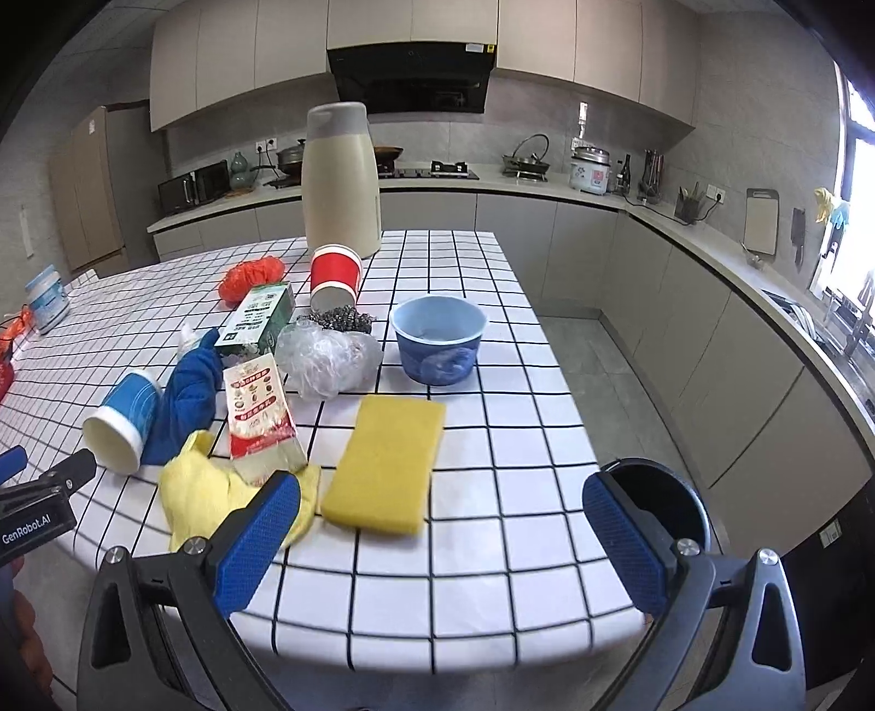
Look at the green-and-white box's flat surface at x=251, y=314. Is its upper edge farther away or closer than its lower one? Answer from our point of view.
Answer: farther away
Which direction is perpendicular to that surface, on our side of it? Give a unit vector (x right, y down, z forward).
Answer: [0.02, -0.77, -0.64]
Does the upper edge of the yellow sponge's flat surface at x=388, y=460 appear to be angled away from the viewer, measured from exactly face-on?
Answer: yep
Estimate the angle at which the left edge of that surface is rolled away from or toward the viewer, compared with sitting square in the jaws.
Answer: toward the viewer by 2°
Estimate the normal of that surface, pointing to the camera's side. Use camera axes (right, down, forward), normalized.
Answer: [0.04, -0.77, -0.64]
